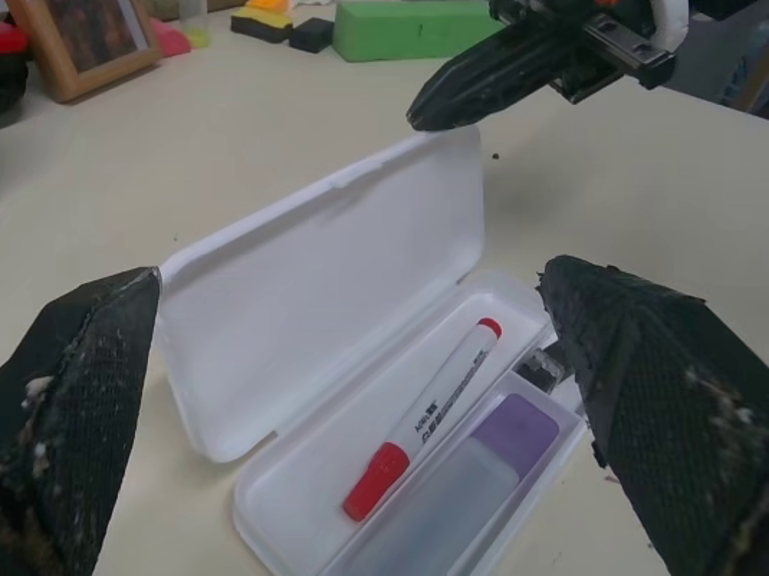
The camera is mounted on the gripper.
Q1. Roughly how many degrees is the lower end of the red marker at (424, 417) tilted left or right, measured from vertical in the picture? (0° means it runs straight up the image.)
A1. Left by 37°

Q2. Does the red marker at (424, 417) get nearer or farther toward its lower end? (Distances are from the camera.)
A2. Nearer

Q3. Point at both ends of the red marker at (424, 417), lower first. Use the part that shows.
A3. (350, 516) and (495, 321)

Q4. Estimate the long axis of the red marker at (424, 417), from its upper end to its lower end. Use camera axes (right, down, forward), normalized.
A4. x=-0.52, y=0.50, z=-0.69

